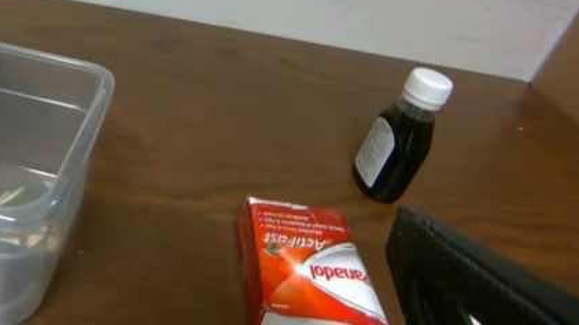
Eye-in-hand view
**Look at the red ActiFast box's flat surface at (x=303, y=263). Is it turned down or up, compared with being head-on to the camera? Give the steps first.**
Normal (right, down, forward): [0.30, -0.73, -0.62]
Result: up

